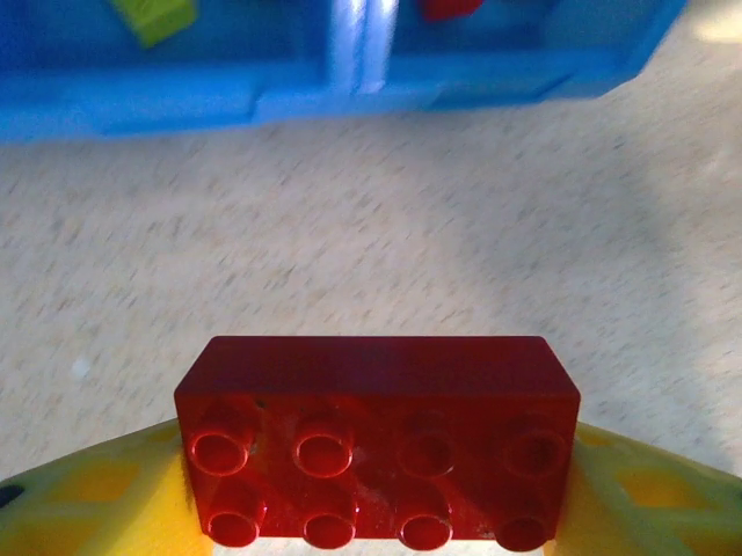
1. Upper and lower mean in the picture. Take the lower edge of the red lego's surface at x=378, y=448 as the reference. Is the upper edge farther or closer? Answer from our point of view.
closer
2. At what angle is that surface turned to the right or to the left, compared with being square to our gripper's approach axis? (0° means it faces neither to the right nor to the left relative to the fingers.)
1° right
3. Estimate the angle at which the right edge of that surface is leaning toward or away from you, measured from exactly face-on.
0°
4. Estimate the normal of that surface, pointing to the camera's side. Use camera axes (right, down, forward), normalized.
x=-0.01, y=0.32, z=-0.95
